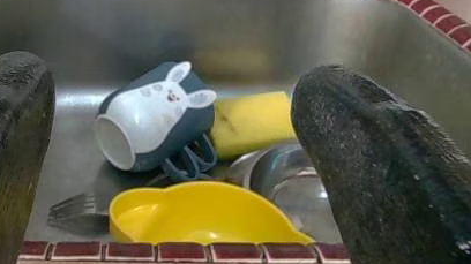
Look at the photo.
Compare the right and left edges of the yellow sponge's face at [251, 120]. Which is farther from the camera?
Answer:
The right edge.
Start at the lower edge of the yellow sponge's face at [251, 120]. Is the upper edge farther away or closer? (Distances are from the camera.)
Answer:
Farther away.
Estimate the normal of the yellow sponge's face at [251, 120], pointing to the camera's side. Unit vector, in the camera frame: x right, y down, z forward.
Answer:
(0.14, -0.67, -0.73)
